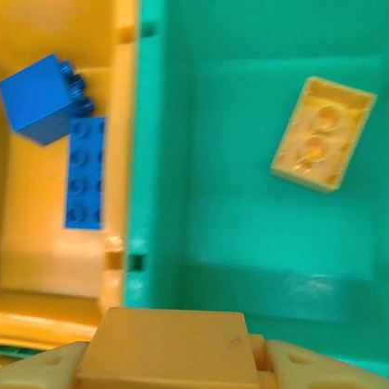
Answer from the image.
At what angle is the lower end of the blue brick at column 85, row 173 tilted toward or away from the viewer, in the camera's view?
11 degrees toward.
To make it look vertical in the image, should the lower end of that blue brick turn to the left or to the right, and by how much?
Turn it 3 degrees right.
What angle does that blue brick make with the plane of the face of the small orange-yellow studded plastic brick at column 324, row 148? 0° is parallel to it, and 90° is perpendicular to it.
2 degrees.
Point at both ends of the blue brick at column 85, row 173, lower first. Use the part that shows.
column 82, row 228 and column 88, row 116
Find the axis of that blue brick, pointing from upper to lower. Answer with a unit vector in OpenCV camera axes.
x=-0.03, y=0.99, z=-0.15
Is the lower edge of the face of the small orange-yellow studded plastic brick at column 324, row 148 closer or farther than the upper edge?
Closer.
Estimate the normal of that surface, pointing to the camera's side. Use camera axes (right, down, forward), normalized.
x=-0.23, y=-0.11, z=-0.97
